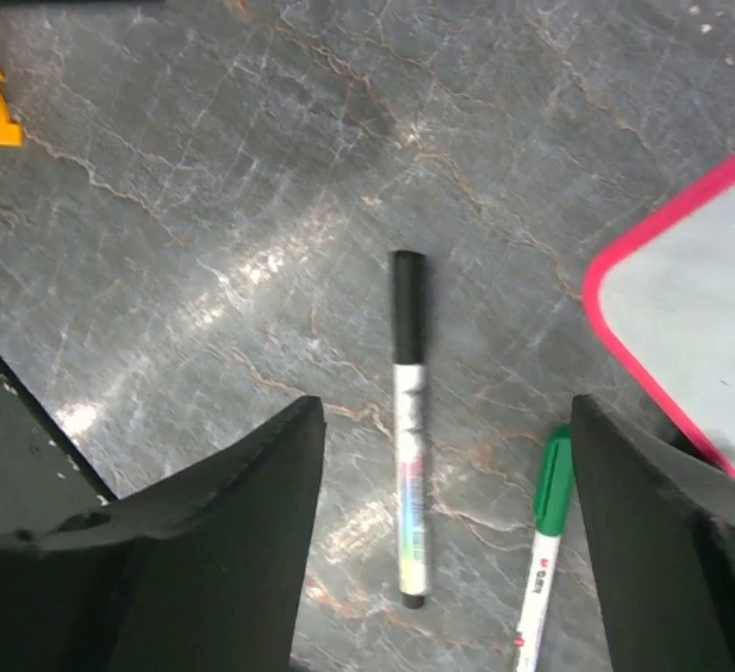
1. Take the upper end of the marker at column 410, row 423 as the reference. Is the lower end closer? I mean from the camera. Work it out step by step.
Ends: lower column 412, row 608; upper column 408, row 251
Axis, upper to lower (right, down, forward): [0.02, 0.98, 0.17]
Result: No
